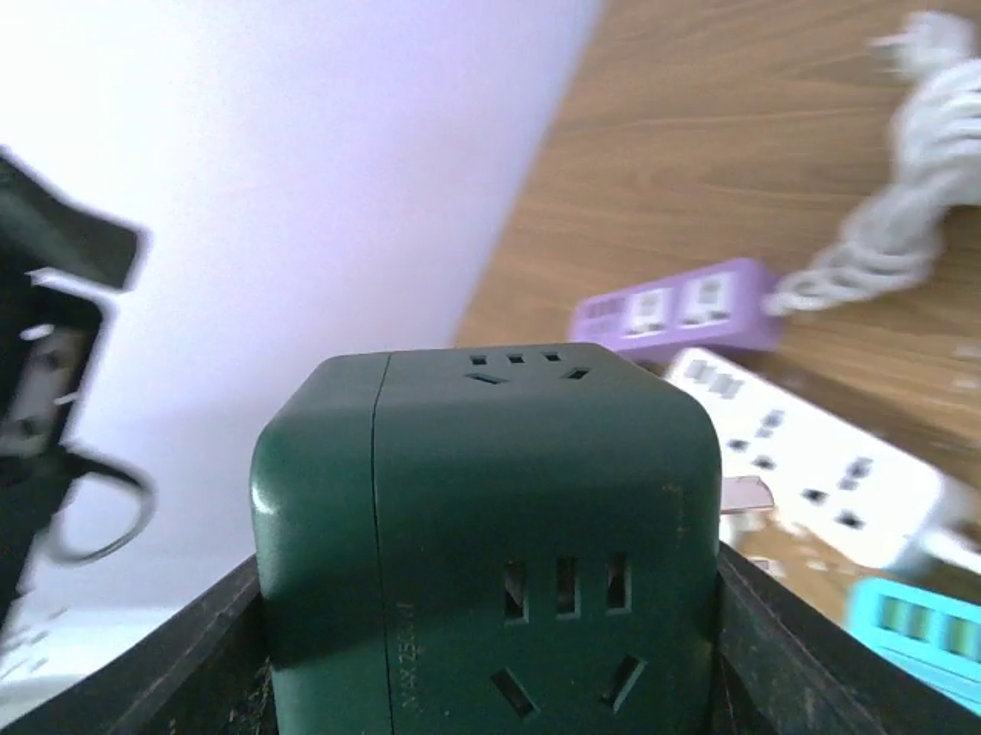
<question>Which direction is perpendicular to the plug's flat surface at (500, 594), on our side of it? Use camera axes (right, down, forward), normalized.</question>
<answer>x=0.11, y=0.12, z=-0.99</answer>
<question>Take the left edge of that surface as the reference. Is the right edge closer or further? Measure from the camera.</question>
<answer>Further</answer>
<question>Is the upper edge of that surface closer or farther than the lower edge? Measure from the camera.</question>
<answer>Closer</answer>
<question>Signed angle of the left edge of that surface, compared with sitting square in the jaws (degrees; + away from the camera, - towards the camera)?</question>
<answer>-7</answer>
